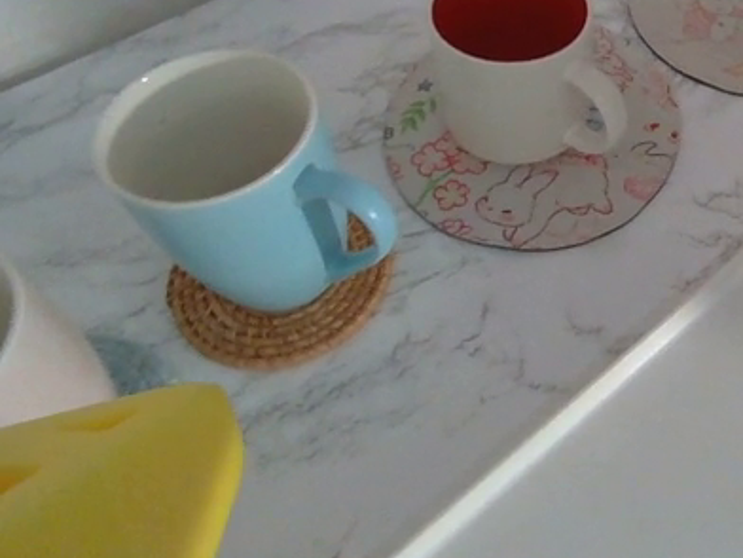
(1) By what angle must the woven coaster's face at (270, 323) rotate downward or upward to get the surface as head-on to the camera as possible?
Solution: Turn it 29° downward.
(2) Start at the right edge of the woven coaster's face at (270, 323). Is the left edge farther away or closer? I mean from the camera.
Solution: Farther away.
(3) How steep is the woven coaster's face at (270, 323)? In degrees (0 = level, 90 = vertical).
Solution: 1°.
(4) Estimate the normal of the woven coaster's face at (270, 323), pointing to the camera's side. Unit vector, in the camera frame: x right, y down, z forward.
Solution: x=-0.22, y=-0.50, z=-0.84
